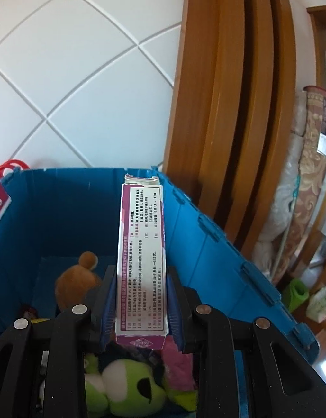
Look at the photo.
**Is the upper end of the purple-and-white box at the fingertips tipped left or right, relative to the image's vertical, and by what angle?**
1 deg left

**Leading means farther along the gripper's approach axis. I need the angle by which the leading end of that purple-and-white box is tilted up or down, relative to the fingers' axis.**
47 deg up

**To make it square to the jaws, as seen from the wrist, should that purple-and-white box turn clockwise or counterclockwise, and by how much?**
turn it 1 deg clockwise

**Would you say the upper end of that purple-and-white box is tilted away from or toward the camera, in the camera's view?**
away from the camera

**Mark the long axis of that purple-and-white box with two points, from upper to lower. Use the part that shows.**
(140, 174) and (142, 346)

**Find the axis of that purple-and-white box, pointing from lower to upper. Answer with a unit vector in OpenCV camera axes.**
(-0.06, -0.85, 0.52)

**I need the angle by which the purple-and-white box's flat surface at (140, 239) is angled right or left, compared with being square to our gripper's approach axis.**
2 deg right

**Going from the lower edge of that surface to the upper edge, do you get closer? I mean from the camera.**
no

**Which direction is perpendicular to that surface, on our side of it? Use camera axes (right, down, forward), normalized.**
(0.12, -0.50, -0.86)

